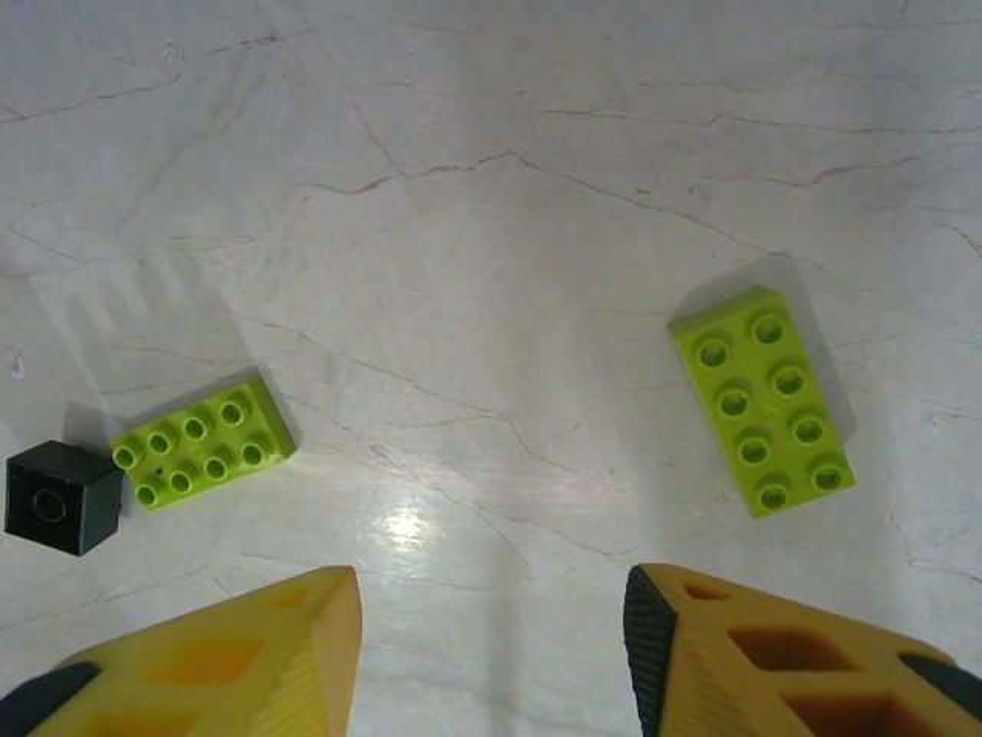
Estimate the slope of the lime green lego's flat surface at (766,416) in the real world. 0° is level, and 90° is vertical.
0 degrees
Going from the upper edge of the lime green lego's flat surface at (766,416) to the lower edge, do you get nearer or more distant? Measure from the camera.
More distant
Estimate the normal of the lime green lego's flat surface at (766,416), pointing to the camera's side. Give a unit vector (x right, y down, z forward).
(-0.12, 0.25, -0.96)
